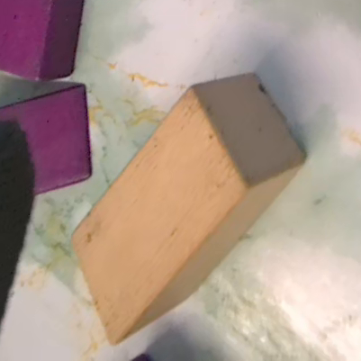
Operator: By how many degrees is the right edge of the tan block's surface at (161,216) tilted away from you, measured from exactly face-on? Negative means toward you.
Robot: -41
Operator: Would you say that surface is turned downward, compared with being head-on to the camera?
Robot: Yes
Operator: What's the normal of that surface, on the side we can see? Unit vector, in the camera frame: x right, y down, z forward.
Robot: x=-0.62, y=0.17, z=-0.76
